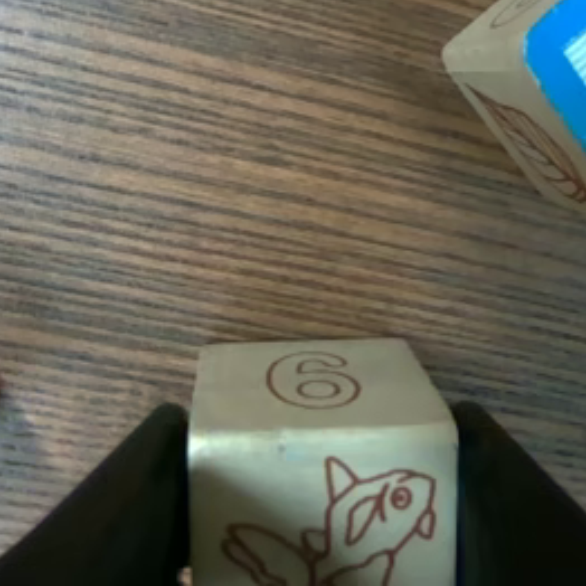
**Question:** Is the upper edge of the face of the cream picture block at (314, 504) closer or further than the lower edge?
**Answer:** closer

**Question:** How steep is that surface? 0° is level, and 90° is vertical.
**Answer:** 3°

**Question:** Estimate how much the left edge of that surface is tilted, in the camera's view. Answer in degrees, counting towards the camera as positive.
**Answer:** 4

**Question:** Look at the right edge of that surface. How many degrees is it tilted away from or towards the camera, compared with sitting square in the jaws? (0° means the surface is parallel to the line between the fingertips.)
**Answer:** 4° away from the camera

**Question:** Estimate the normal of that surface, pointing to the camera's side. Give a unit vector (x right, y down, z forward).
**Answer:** (0.03, 0.23, -0.97)

